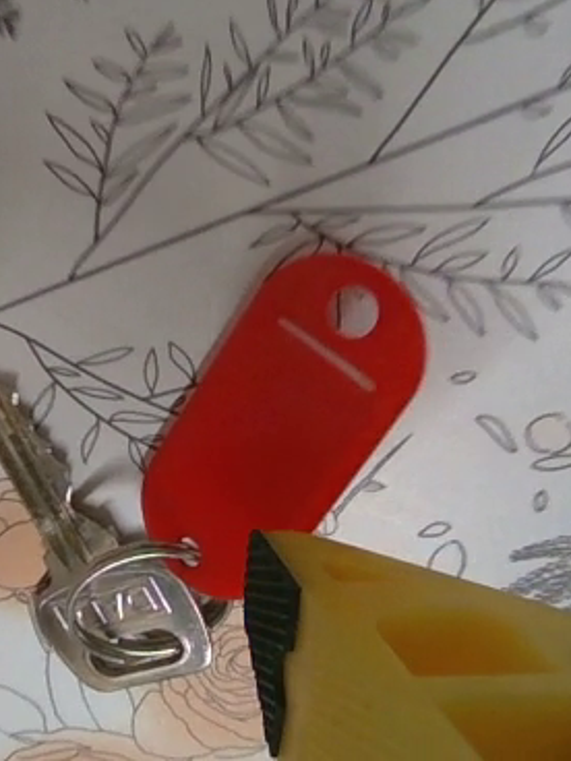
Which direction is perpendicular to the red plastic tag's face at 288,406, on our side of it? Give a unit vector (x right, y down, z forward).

(-0.01, 0.31, -0.95)

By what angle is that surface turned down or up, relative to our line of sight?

down by 20 degrees

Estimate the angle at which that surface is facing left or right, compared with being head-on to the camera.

0 degrees

